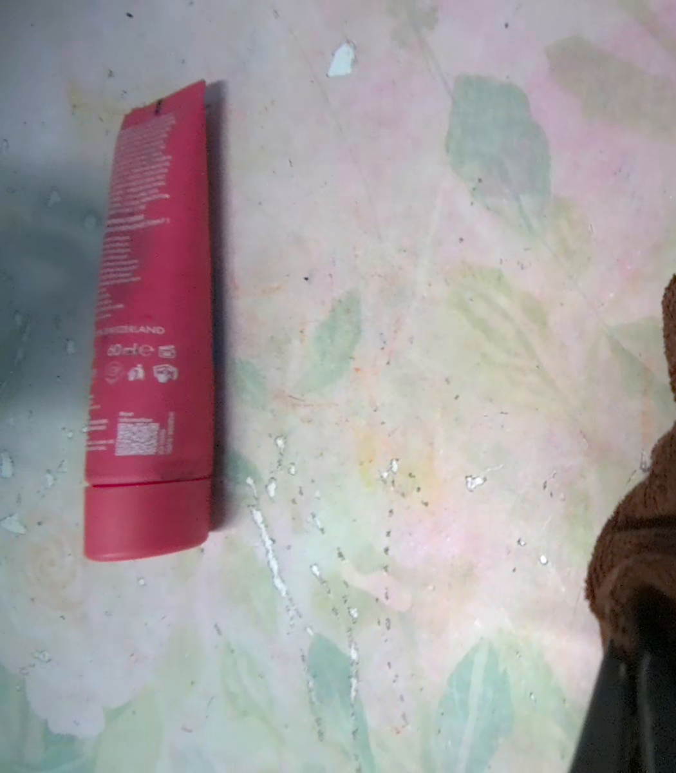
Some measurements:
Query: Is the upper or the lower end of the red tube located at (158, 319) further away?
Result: Upper.
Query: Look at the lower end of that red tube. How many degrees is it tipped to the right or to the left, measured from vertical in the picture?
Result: 0 deg.
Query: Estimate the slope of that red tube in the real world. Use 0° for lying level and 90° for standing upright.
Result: 5 deg.
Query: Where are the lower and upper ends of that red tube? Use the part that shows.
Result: (157, 555) and (159, 64)
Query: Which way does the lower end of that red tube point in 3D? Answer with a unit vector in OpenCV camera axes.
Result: [0.02, 0.99, -0.14]
